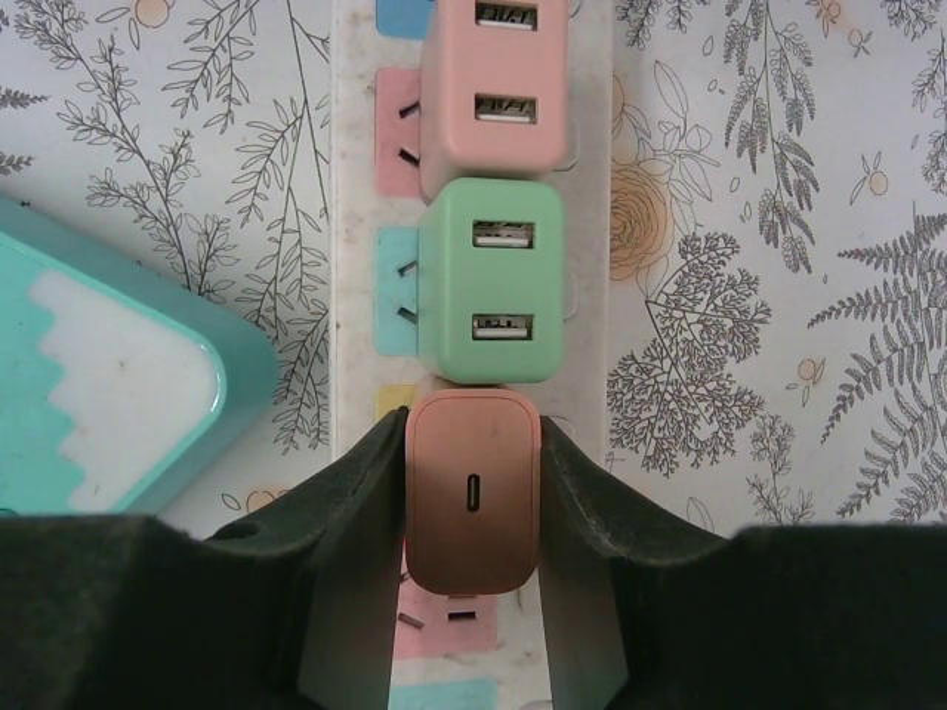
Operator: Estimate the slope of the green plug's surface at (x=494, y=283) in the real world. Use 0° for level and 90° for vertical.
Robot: 2 degrees
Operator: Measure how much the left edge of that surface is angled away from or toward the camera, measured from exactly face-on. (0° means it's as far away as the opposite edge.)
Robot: 10 degrees toward
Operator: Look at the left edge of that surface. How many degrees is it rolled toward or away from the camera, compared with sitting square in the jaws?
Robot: 8 degrees toward
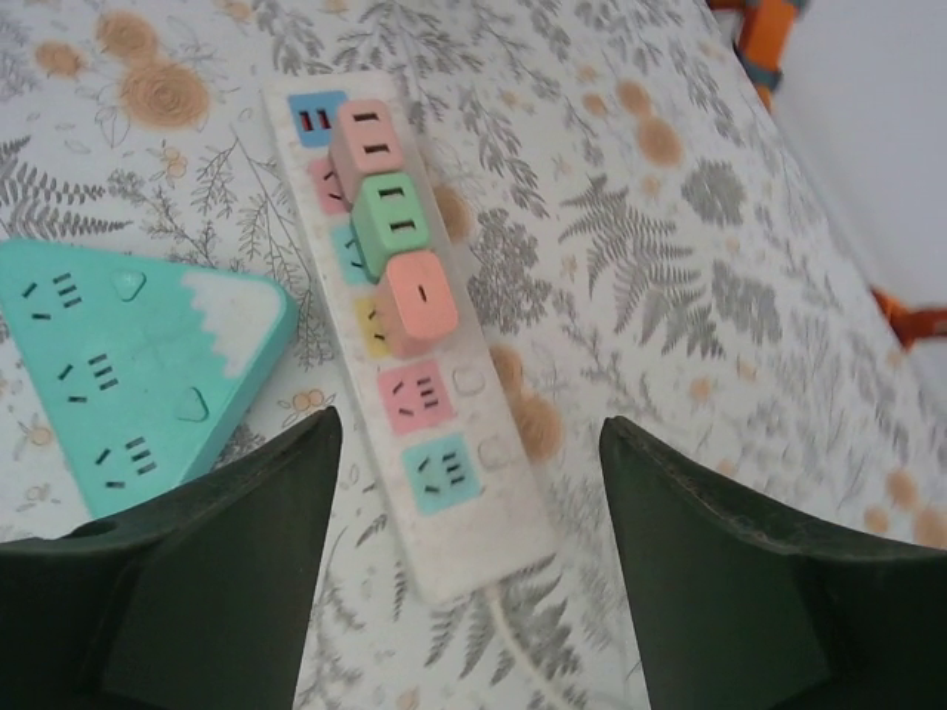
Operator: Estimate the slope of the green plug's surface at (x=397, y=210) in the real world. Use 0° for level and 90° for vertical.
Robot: 2 degrees
